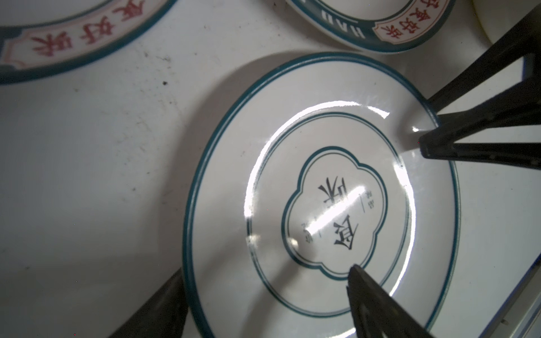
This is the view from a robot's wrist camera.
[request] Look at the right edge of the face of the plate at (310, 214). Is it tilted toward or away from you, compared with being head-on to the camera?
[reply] Away from me
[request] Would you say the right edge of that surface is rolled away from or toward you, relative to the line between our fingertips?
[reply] Away from me
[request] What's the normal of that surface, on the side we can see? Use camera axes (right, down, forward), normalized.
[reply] (0.32, 0.04, -0.95)
